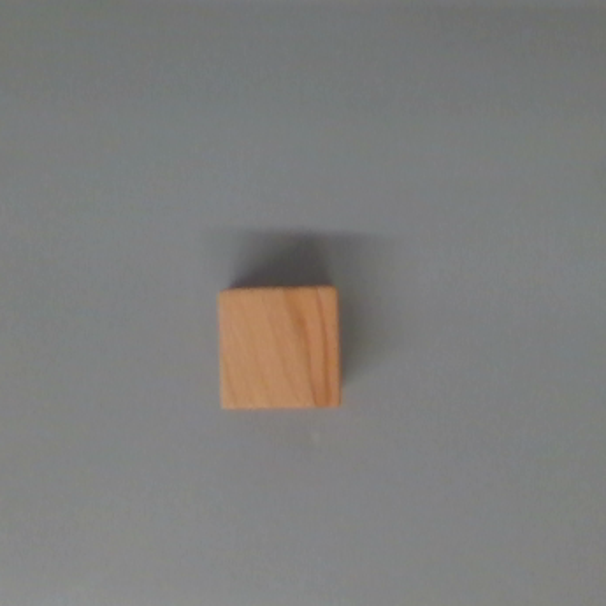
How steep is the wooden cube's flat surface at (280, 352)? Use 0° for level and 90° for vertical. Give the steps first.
Normal (right, down, forward): [0.00, 0.02, -1.00]
Up: [-0.01, 0.03, -1.00]
Result: 1 degree
